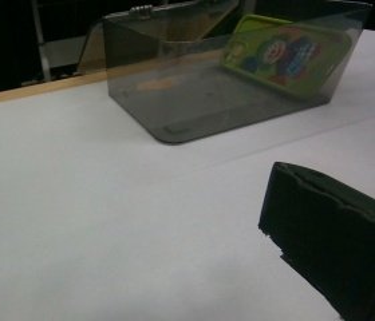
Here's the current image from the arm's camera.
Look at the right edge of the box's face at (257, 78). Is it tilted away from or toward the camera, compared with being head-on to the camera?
away from the camera
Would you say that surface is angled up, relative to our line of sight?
no
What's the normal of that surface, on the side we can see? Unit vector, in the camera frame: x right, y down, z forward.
(0.55, 0.52, -0.65)
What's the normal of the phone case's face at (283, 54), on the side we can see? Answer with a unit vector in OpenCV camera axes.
(0.56, 0.52, -0.65)
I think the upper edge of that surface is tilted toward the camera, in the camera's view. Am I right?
yes
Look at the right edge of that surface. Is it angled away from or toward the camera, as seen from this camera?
away from the camera
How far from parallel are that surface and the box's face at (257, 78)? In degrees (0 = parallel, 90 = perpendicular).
1 degree
